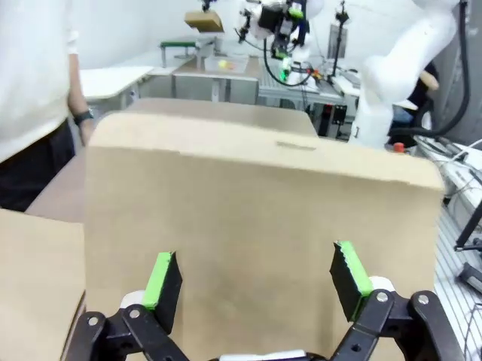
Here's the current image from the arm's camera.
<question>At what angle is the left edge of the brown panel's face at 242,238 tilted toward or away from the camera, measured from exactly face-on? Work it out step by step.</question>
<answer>Normal (right, down, forward): (0.07, 0.07, -1.00)
Result: 5° toward the camera.</answer>
